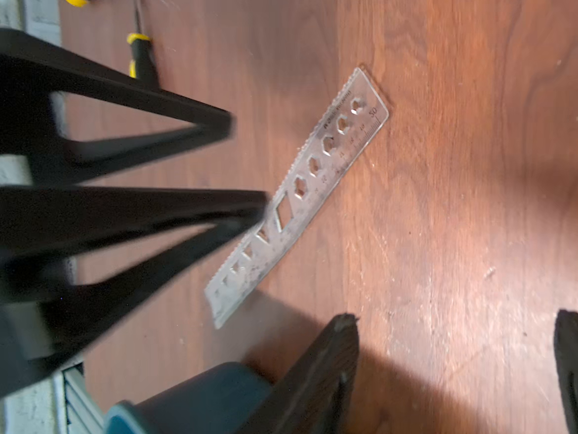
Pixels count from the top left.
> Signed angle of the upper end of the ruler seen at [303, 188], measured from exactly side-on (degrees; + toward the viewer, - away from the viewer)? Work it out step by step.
Ends: upper [378, 83]; lower [208, 324]
Axis, lower to upper (right, down, forward): (0.37, -0.55, -0.75)
Result: 51
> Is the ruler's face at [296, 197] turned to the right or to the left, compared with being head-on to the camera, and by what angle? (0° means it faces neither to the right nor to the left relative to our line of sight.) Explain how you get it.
Normal (right, down, forward): (-0.82, 0.18, -0.54)
Result: left by 56 degrees
